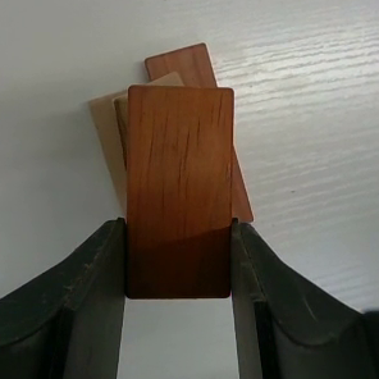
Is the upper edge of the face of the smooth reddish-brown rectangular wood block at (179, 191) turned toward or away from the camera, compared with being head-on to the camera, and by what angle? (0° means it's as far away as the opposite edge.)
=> 5 degrees toward
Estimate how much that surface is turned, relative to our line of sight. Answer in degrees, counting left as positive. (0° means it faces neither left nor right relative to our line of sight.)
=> -2
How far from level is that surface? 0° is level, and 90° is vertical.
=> 4 degrees
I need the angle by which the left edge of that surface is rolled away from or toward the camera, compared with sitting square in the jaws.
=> 4 degrees toward
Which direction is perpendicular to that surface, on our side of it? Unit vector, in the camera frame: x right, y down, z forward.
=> [0.05, 0.09, -0.99]
